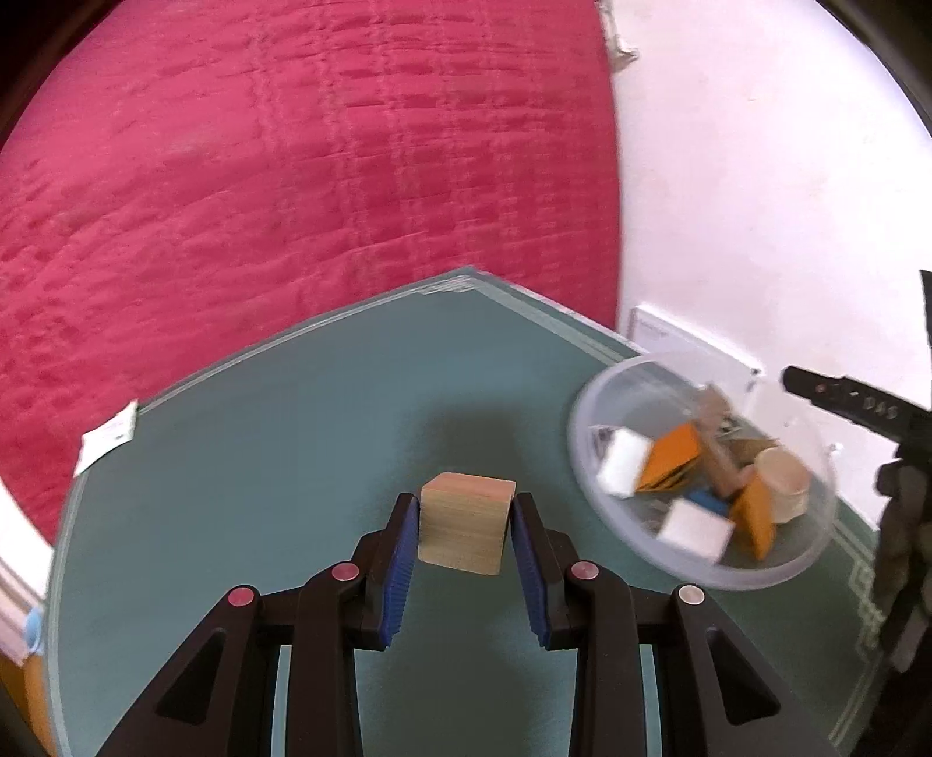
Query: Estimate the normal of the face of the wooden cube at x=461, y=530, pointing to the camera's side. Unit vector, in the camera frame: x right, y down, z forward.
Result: (-0.28, 0.08, -0.96)
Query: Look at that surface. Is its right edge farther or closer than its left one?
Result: closer
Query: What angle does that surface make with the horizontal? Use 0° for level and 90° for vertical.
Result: 59°
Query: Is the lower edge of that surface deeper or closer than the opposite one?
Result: deeper
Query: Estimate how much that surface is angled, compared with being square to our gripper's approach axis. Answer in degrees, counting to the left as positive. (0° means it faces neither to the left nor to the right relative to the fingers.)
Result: 16
